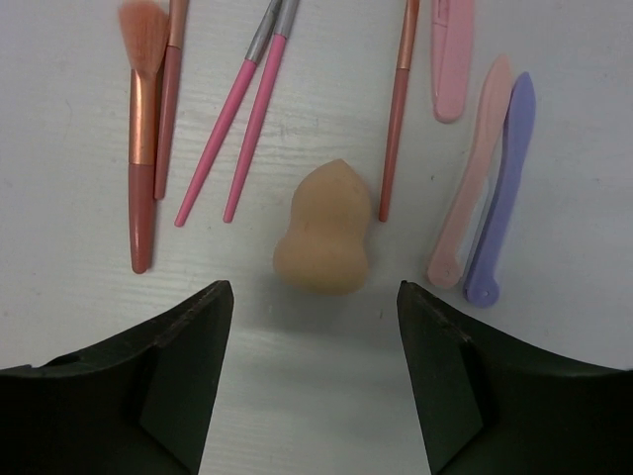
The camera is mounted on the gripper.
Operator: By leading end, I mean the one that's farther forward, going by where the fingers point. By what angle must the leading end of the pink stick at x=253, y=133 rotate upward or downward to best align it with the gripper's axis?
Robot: turn it down by 50 degrees
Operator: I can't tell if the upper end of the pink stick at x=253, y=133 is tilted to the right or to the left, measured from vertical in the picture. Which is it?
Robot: right
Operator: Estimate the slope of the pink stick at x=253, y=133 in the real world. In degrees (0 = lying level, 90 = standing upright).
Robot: 1 degree
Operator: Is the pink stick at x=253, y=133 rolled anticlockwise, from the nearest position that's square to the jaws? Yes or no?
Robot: no
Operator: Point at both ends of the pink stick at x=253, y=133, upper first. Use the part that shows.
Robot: x=281, y=35 and x=227, y=222
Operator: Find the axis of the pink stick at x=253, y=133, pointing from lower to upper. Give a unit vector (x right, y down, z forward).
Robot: (0.31, -0.94, -0.15)
